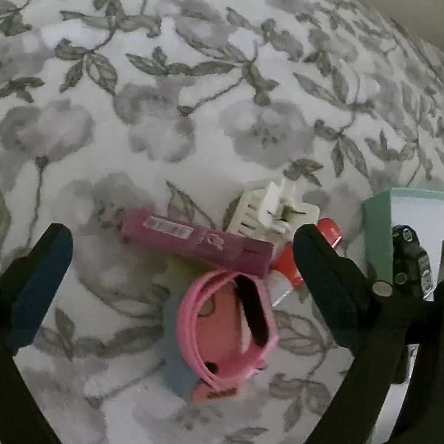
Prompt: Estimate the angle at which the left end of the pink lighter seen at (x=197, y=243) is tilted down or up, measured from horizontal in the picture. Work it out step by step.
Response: Ends: left (x=124, y=218); right (x=270, y=264)
Result: 17 deg up.

